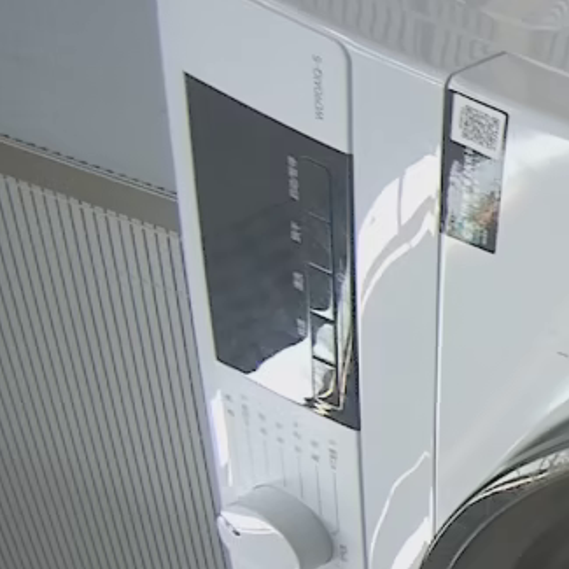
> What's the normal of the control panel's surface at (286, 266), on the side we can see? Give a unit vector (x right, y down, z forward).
x=-0.70, y=0.33, z=-0.64
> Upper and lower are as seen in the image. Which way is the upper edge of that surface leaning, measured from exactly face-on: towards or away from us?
towards
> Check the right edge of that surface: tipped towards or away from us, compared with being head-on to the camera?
towards
